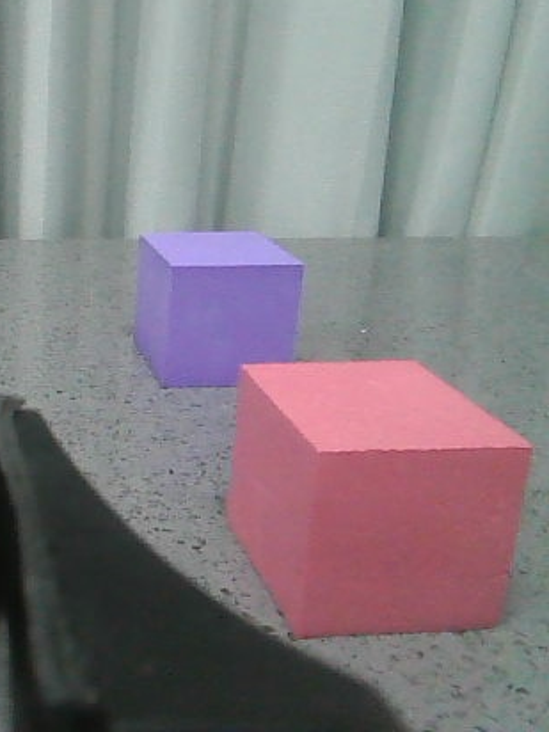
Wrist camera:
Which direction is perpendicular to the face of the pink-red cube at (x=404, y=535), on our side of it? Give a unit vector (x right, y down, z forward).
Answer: (0.32, 0.38, -0.86)
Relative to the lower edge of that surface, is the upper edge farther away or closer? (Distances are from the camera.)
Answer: closer
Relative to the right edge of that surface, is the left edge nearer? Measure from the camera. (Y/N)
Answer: Y
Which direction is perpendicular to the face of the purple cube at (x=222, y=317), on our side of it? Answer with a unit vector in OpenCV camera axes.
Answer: (0.33, 0.41, -0.85)
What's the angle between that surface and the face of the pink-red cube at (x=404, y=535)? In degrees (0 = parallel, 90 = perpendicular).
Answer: 1 deg
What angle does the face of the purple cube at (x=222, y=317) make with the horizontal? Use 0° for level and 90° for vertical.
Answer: 89 deg
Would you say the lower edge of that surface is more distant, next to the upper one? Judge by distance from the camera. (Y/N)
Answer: Y
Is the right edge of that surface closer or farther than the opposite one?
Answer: farther
